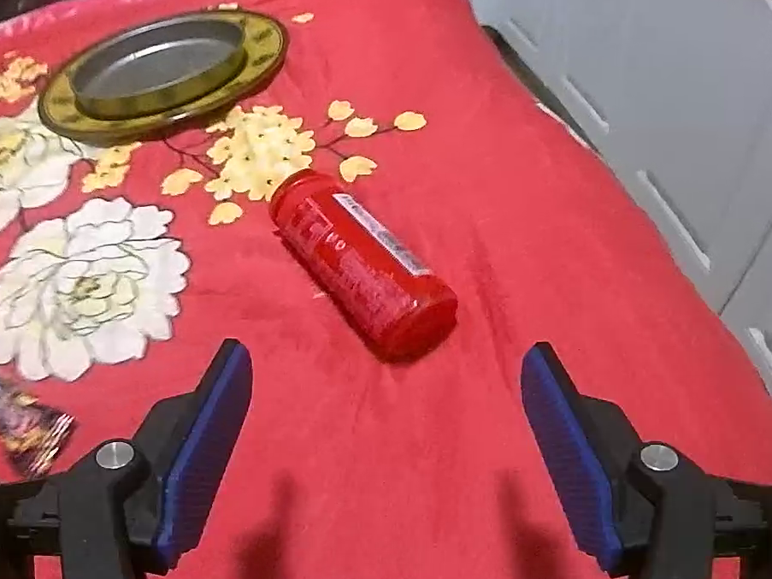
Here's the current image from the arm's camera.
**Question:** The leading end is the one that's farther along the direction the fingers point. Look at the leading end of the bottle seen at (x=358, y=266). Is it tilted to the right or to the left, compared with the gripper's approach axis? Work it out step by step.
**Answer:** Ends: upper (x=287, y=179); lower (x=431, y=351)
Axis, lower to upper (right, down, forward): (-0.57, -0.66, 0.49)
Fingers: (0.00, -0.38, 0.93)
Result: Left

